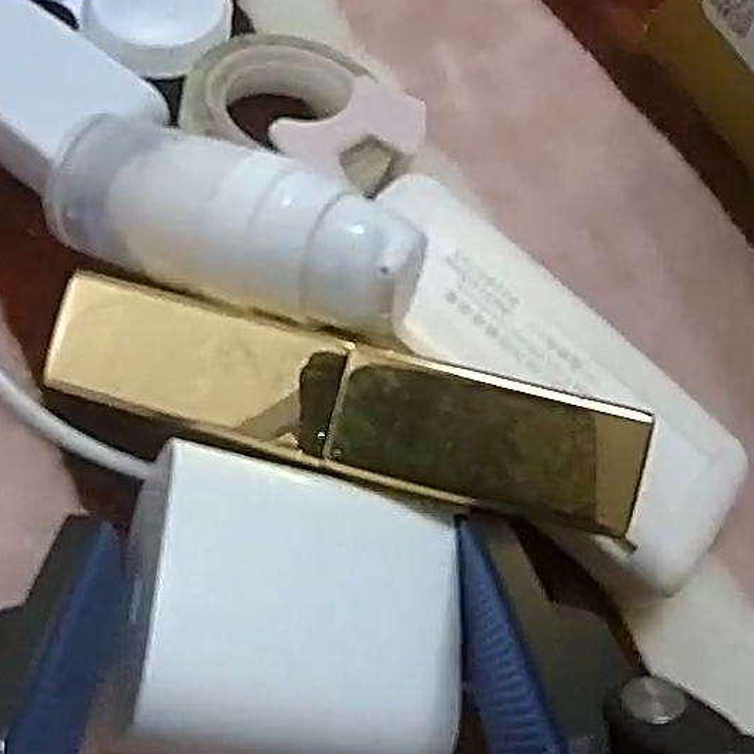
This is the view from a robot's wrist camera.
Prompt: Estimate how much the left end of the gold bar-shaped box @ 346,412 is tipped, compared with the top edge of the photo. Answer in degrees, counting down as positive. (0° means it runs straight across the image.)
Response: -15

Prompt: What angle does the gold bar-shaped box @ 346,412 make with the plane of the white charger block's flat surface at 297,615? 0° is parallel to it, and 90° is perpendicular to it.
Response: 14 degrees.

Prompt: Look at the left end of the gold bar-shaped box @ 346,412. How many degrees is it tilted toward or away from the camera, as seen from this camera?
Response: Away by 5 degrees.

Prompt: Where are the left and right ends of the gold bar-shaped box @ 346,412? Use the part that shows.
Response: 53,330 and 640,486

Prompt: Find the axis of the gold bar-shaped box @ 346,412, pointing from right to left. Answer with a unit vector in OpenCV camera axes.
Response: x=-0.97, y=-0.25, z=0.05

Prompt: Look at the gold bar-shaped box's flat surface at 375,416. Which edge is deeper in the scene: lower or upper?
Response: Upper.

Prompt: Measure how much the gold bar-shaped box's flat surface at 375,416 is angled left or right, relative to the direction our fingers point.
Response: Left by 7 degrees.

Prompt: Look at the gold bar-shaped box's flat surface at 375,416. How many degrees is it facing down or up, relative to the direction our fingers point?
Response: Up by 33 degrees.

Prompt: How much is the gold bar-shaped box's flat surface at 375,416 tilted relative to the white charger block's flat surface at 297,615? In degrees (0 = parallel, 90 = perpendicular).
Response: 25 degrees.

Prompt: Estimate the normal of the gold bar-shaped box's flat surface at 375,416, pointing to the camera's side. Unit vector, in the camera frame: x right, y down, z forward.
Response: x=0.02, y=-0.23, z=-0.97

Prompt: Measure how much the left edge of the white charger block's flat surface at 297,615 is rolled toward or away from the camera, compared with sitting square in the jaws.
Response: Toward by 14 degrees.

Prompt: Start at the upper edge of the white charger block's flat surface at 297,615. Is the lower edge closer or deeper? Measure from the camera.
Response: Closer.

